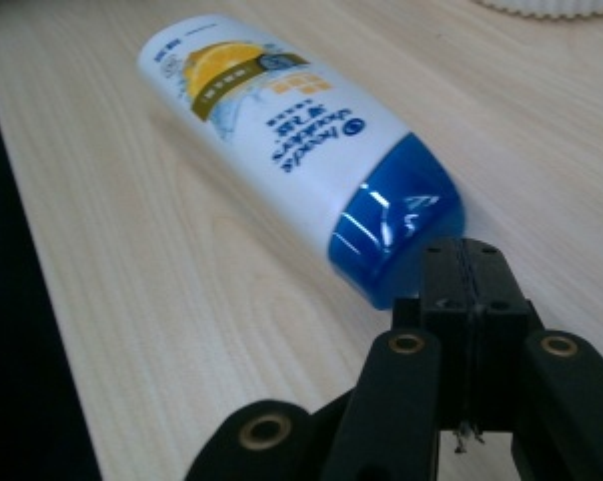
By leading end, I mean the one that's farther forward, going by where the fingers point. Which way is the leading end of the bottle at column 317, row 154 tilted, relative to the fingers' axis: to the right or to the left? left
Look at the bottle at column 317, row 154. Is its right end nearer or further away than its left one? nearer
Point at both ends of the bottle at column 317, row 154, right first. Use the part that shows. column 438, row 264 and column 168, row 19
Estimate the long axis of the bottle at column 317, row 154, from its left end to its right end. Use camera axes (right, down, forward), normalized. (0.55, 0.61, -0.57)
